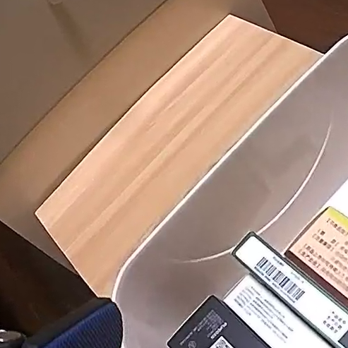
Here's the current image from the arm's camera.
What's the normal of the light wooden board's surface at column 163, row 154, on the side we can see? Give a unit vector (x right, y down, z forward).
(-0.47, -0.53, -0.71)
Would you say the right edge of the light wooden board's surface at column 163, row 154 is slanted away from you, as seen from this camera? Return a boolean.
false
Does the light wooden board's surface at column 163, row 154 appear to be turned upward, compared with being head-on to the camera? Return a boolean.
true
